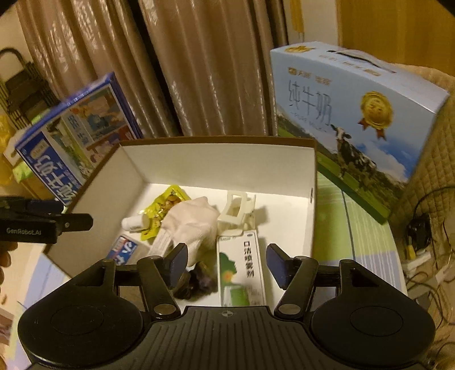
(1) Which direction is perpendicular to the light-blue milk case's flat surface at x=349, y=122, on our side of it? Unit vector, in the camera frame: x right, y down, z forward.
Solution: (-0.85, 0.48, -0.22)
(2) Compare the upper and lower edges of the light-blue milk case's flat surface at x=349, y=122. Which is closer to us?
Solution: the upper edge
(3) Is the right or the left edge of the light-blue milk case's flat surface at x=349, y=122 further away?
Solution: the left edge
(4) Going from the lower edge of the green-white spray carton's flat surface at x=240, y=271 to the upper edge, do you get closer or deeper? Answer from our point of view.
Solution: deeper
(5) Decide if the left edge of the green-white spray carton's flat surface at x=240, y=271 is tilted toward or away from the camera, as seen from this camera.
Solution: away from the camera
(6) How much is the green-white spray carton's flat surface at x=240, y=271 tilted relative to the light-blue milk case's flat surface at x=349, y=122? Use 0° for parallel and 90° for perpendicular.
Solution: 89 degrees
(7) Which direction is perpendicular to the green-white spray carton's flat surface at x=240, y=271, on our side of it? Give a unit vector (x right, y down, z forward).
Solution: (-0.19, -0.68, -0.71)
